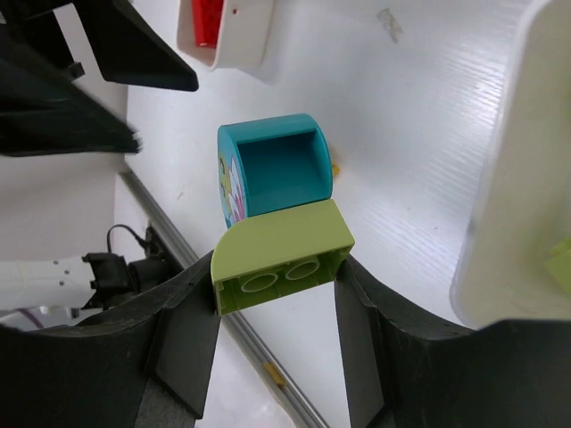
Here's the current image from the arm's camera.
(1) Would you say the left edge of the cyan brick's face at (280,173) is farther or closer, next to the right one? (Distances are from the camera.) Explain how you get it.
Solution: Normal (right, down, forward): x=0.17, y=-0.41, z=-0.89
Result: Closer.
